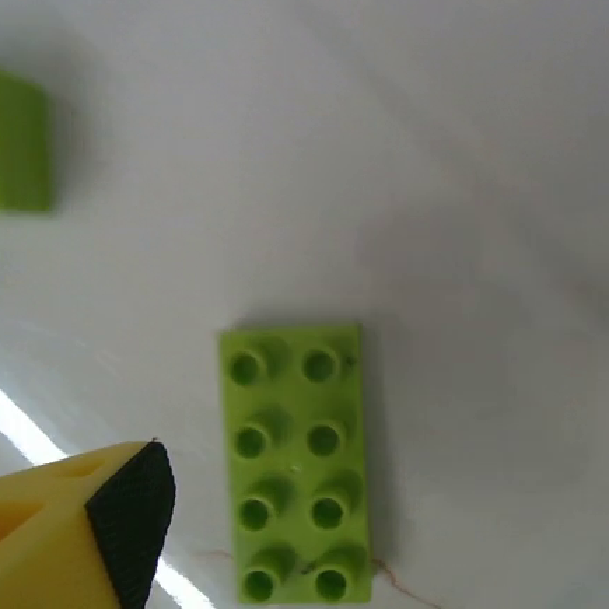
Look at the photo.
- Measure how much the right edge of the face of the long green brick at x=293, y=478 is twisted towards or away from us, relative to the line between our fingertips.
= 1° towards
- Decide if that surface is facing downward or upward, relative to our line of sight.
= down
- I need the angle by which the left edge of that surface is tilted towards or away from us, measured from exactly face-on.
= 12° away
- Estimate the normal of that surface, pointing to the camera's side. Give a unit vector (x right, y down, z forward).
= [-0.17, 0.14, -0.98]
